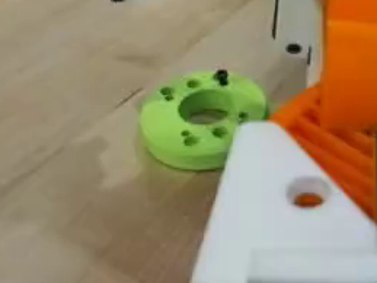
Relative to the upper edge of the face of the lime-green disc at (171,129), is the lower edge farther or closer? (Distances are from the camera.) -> closer
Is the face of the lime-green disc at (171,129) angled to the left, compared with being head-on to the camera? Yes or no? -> yes
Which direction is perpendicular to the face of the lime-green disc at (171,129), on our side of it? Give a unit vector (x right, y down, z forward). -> [-0.14, -0.70, -0.70]
